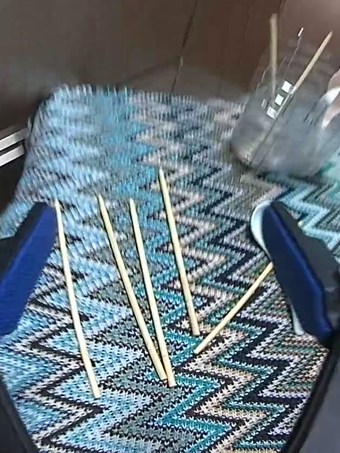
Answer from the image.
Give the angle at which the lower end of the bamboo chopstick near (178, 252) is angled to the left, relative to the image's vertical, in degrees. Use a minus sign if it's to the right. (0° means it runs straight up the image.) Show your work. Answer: Ends: lower (196, 336); upper (160, 167)
Result: -12
